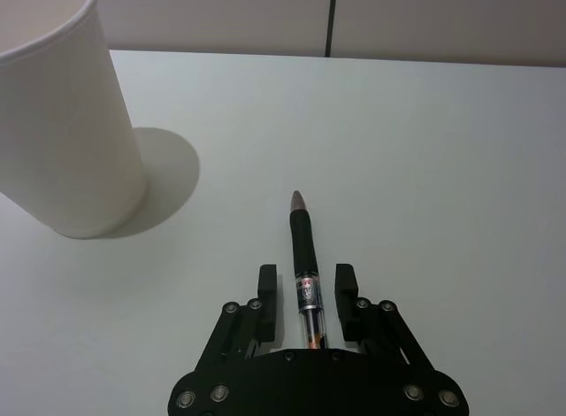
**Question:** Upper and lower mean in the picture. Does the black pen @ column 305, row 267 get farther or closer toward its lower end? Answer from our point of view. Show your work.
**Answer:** Ends: lower column 315, row 349; upper column 296, row 191
Axis, upper to lower (right, down, forward): [0.07, 0.80, -0.60]
Result: Closer.

